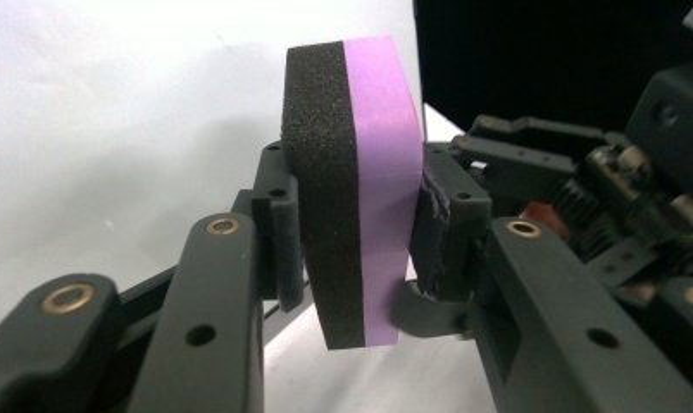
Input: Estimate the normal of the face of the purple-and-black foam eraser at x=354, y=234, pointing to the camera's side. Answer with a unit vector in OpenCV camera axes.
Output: [0.09, 0.56, -0.82]
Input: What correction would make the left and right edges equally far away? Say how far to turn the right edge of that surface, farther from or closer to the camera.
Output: Turn it closer to the camera by 7 degrees
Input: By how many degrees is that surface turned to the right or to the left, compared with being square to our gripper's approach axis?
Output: To the right by 3 degrees
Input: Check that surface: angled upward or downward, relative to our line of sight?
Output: Downward
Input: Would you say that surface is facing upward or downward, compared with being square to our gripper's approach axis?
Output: Downward
